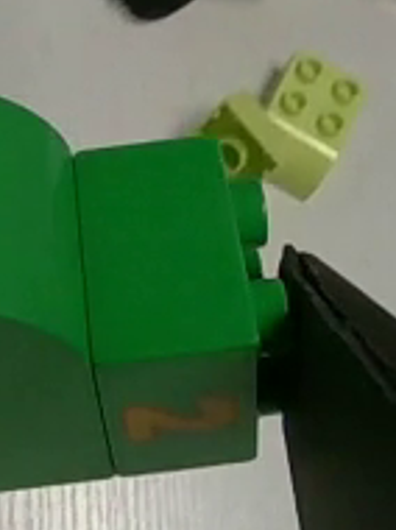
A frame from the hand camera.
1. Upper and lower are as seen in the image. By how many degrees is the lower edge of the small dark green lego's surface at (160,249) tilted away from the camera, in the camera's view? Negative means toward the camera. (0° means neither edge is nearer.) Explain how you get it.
Normal (right, down, forward): [0.02, -0.55, -0.83]
Result: -34
